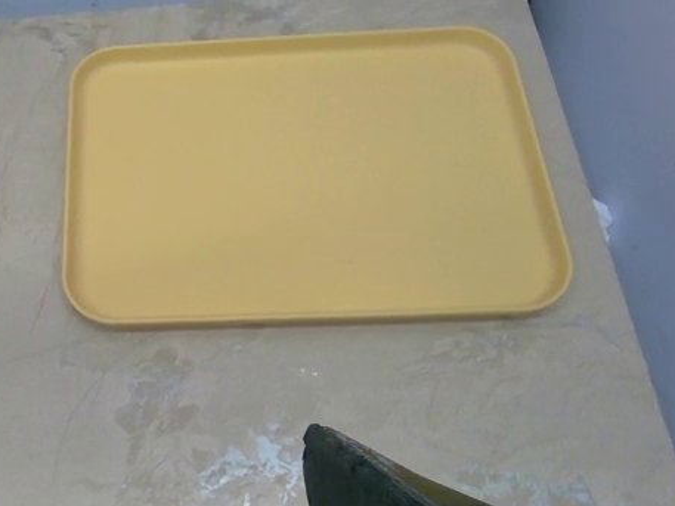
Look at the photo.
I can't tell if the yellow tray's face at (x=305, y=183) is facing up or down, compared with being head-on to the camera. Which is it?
Up.
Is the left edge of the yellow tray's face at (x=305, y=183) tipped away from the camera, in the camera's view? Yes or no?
No.
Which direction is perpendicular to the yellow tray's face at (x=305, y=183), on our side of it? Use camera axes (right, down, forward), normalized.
(0.21, -0.49, -0.85)
